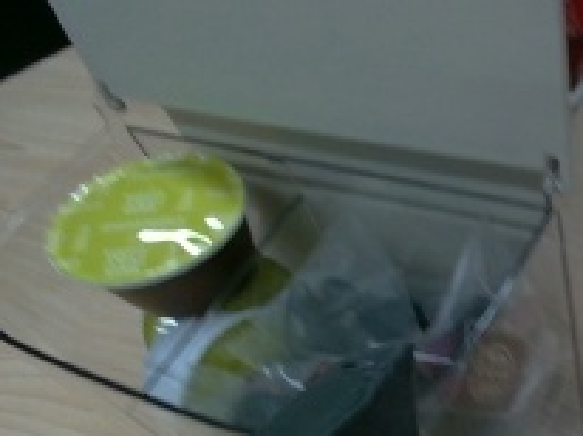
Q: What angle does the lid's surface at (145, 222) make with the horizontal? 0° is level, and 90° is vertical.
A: 6 degrees
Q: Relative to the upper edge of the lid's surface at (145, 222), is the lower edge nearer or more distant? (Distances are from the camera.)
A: nearer
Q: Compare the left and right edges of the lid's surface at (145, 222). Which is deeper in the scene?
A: left
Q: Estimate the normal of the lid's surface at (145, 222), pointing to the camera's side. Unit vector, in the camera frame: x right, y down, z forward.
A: x=-0.39, y=-0.70, z=-0.60
